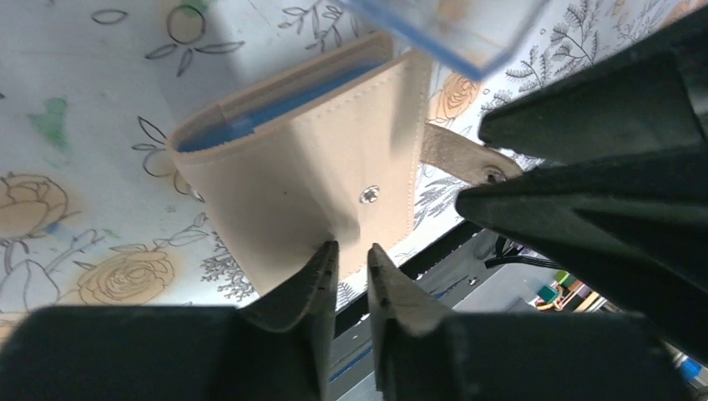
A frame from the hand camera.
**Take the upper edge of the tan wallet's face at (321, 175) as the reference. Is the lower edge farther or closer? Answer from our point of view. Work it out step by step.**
Normal (right, down, forward): [0.51, 0.63, -0.59]
Result: Farther

